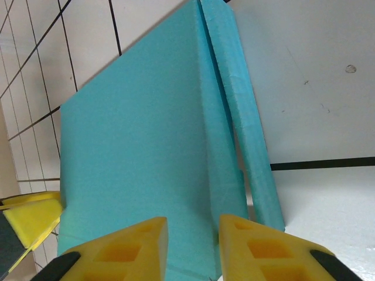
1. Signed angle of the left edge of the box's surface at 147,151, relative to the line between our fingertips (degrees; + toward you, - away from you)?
-44
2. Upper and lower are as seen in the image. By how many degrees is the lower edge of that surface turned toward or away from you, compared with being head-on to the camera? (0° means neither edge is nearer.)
5° toward
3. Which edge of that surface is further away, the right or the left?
Left
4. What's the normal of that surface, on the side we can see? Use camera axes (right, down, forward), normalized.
[-0.70, -0.08, -0.71]
